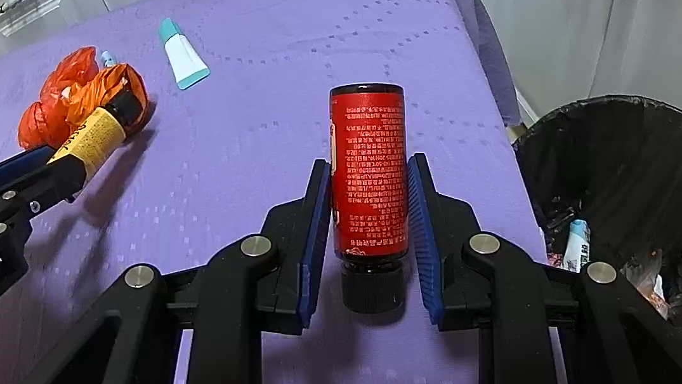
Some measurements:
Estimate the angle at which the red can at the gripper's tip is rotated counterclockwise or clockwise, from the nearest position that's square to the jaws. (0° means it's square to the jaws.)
3 degrees counterclockwise.

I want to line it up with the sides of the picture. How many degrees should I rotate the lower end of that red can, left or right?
Turn it 3 degrees left.

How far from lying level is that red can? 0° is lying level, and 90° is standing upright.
42 degrees.

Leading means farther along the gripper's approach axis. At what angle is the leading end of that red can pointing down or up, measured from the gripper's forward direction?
68 degrees up.

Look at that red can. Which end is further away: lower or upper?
Lower.

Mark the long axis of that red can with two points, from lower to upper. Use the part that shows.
(375, 312) and (364, 84)

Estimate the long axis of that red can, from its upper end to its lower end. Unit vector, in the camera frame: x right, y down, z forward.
x=0.05, y=0.99, z=0.16

